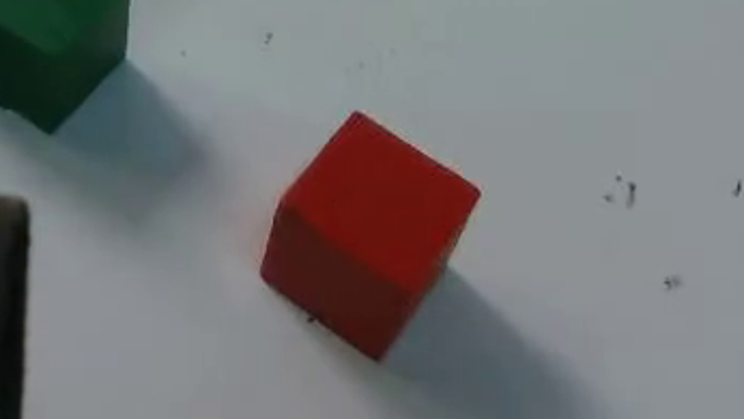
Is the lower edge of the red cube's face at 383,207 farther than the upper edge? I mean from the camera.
no

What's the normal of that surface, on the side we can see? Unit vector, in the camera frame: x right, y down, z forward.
(0.21, -0.51, -0.83)

